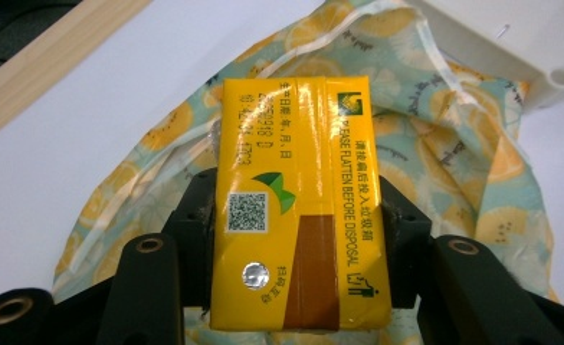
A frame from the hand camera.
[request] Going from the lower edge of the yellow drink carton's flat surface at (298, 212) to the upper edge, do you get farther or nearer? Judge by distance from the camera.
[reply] Farther.
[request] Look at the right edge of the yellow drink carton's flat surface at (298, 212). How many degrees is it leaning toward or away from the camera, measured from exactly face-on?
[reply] 5° away.
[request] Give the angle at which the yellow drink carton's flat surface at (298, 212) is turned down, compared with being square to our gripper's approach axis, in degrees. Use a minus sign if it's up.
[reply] -37
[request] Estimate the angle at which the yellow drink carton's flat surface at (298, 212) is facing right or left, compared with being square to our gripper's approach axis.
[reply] 2° left.
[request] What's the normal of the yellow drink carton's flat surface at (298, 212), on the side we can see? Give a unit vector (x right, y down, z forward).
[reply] [0.04, -0.31, -0.95]
